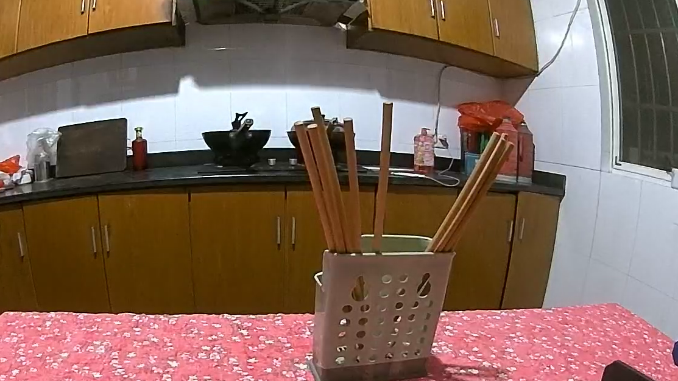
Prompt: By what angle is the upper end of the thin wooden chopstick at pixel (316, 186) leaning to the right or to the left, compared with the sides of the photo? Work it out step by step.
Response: Ends: upper (298, 121); lower (332, 251)
Result: 14° left

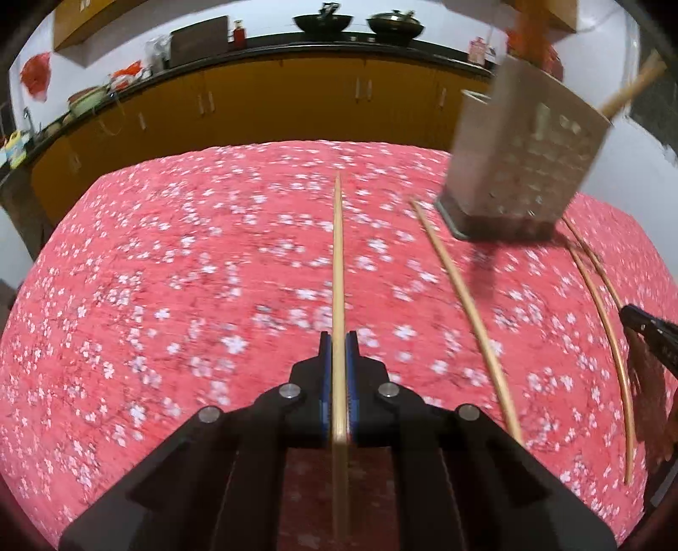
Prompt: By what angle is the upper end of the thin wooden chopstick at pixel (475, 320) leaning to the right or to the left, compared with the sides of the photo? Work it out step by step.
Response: Ends: upper (411, 199); lower (518, 447)
Result: 23° left

